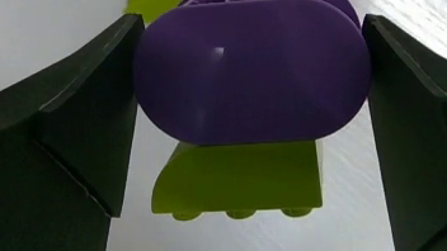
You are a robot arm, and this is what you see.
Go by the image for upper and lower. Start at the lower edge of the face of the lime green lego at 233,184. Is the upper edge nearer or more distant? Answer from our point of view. nearer
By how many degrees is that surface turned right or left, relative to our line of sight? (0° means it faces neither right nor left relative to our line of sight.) 11° left
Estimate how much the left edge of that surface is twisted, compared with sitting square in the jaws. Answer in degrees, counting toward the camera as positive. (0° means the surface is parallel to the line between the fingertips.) -7
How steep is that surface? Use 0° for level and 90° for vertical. 6°
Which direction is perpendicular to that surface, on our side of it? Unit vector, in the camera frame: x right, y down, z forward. (-0.18, 0.37, -0.91)
